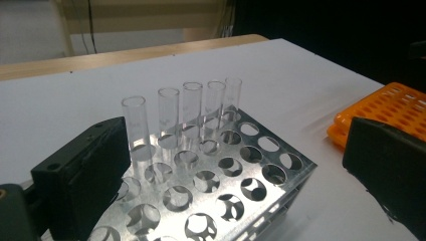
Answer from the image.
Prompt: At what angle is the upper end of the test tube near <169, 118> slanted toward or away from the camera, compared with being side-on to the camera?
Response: 35 deg toward

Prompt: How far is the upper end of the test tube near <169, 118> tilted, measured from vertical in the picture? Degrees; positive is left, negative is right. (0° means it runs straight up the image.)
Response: -1

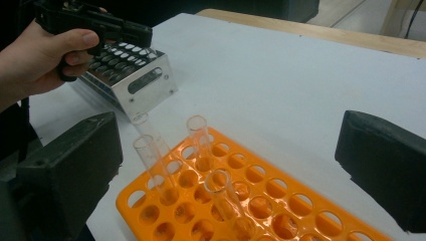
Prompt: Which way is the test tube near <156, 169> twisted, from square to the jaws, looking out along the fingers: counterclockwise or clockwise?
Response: Counterclockwise

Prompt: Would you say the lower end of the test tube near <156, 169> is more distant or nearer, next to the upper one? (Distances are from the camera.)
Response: More distant

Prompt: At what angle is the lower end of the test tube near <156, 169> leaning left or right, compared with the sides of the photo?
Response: 25 deg right

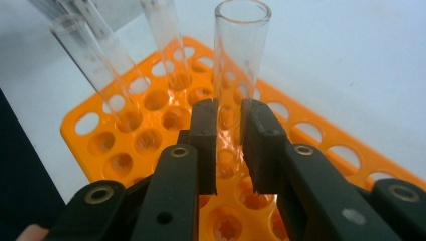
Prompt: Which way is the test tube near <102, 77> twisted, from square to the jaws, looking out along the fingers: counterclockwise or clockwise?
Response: Counterclockwise

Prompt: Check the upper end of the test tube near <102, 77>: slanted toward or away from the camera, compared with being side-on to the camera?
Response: Toward

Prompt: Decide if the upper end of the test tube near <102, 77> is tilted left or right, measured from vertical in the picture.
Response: Left

